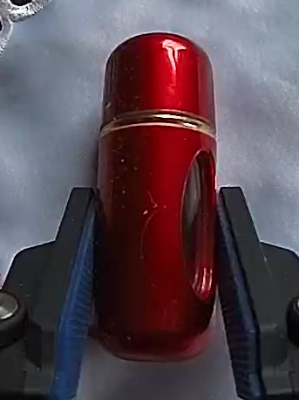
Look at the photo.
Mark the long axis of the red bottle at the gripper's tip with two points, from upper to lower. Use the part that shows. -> (153, 33) and (159, 360)
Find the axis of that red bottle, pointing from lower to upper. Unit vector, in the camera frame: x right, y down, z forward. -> [-0.01, -0.99, 0.15]
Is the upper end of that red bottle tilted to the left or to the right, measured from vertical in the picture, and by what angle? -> Left by 1°
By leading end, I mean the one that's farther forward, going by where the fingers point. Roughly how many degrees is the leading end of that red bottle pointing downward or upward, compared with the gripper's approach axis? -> Up by 52°
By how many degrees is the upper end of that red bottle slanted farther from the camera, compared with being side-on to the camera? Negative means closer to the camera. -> 10
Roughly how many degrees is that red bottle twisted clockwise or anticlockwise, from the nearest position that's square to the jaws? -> Anticlockwise by 1°
